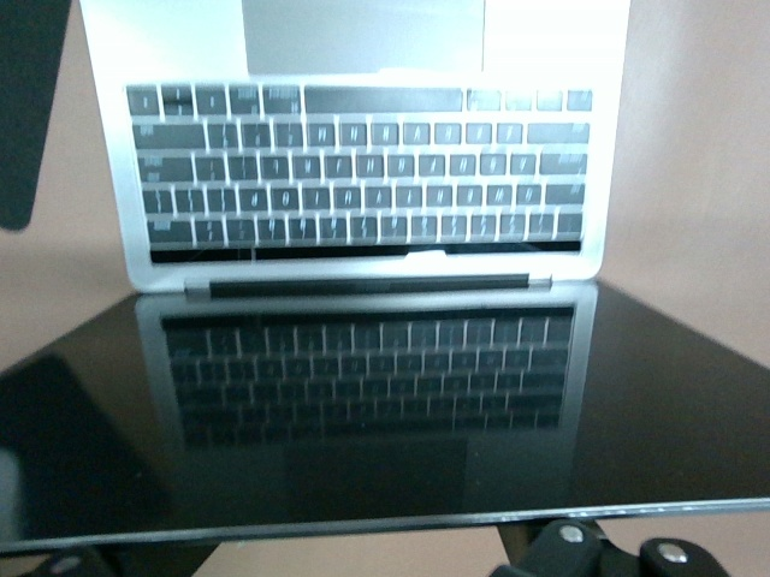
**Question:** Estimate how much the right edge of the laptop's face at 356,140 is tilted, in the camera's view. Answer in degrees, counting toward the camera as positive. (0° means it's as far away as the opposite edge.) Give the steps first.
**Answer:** Normal (right, down, forward): (0.06, 0.26, -0.96)
Result: 0

